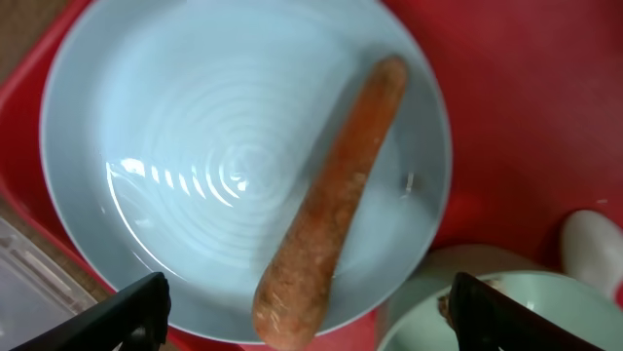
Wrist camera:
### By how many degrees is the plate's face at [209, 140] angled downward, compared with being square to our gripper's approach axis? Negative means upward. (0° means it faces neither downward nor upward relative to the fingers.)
-10

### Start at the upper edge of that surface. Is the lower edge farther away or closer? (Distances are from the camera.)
Farther away.

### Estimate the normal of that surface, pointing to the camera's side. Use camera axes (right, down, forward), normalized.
x=0.01, y=0.28, z=-0.96

